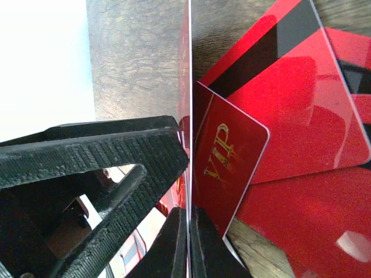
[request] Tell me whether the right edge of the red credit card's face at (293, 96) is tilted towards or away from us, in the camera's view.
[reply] Towards
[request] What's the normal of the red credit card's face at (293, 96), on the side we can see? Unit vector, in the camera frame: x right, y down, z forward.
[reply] (-0.84, 0.09, -0.53)
